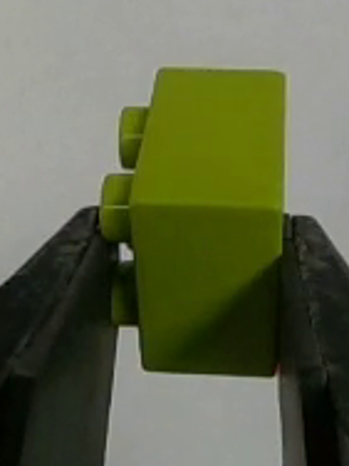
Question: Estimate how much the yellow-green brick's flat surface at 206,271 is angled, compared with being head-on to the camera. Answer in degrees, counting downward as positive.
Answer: 41

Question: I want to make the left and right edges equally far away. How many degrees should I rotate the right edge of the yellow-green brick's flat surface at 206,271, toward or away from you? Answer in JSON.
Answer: {"turn": "away", "degrees": 5}

